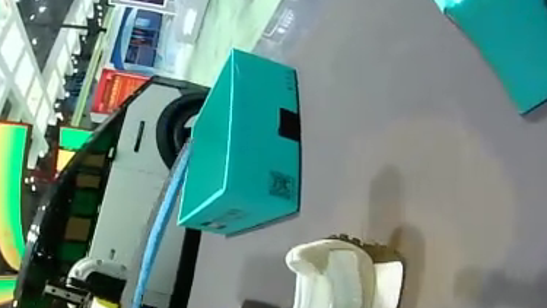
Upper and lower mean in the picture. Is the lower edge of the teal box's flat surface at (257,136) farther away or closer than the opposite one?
Closer.

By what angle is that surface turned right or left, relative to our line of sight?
Right by 29°.

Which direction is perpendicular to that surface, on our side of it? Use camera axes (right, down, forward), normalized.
[0.49, -0.35, -0.80]

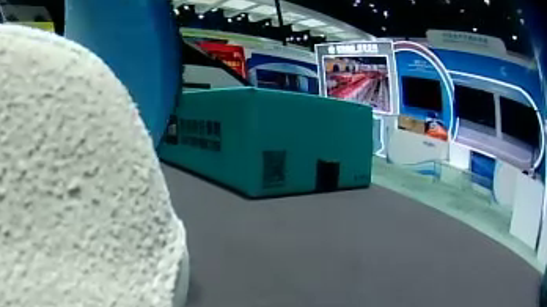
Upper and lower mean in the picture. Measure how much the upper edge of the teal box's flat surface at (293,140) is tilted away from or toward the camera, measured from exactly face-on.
Toward by 9°.

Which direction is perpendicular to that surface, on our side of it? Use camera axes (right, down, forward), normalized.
[0.64, 0.14, -0.76]

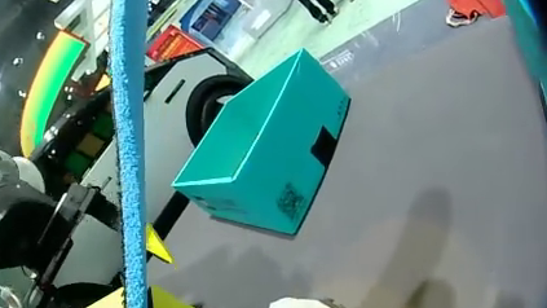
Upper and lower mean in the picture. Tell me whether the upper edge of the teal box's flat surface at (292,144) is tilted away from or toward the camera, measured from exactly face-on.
Away.

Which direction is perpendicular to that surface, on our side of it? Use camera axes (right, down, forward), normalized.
[0.58, -0.12, -0.81]

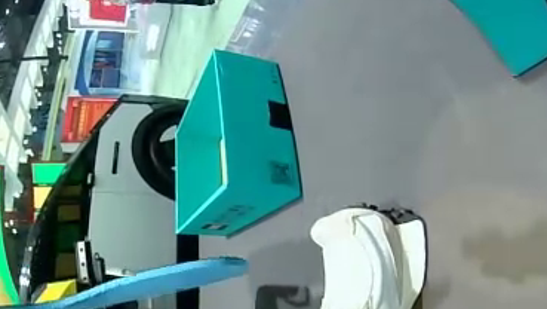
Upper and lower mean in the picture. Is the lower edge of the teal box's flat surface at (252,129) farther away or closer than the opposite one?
Closer.

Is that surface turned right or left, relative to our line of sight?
Right.

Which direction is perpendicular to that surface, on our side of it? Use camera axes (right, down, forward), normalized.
[0.50, -0.42, -0.76]

